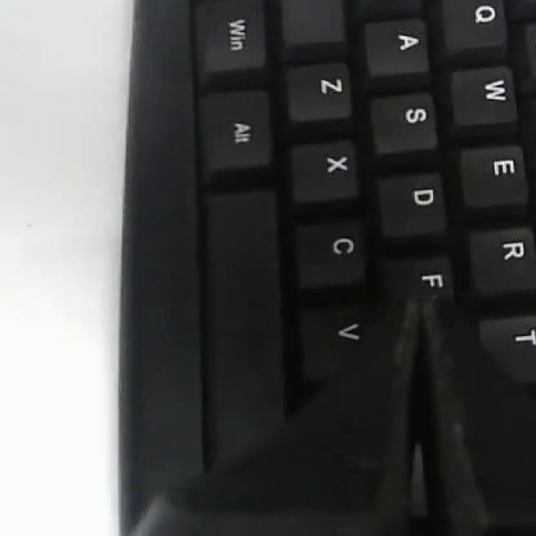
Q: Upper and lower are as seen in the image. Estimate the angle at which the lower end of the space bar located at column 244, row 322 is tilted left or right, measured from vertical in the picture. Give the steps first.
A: Ends: lower column 246, row 463; upper column 242, row 192
Result: right by 1°
